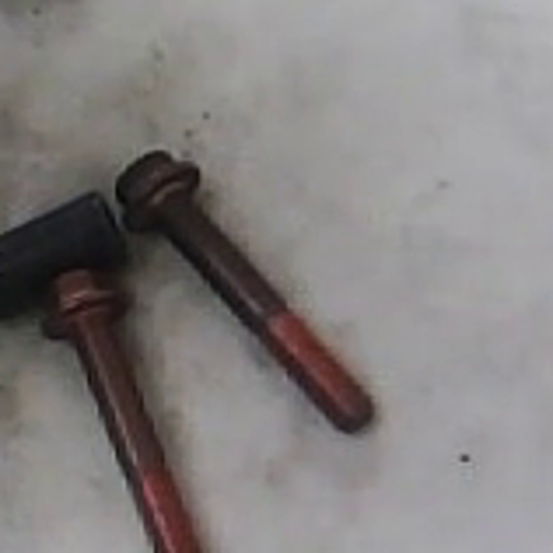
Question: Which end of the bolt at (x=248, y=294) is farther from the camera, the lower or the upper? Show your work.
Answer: Ends: upper (x=131, y=165); lower (x=367, y=426)
Axis, lower to upper (right, down, forward): x=-0.63, y=-0.69, z=0.36
Result: Upper

